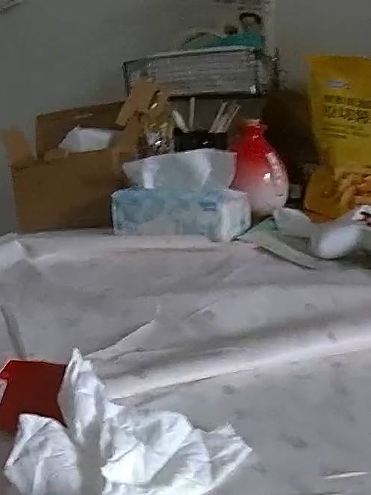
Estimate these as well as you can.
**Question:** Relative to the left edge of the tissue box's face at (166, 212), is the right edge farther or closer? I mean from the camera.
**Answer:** closer

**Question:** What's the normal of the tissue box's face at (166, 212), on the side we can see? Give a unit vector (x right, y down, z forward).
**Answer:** (-0.39, -0.07, -0.92)

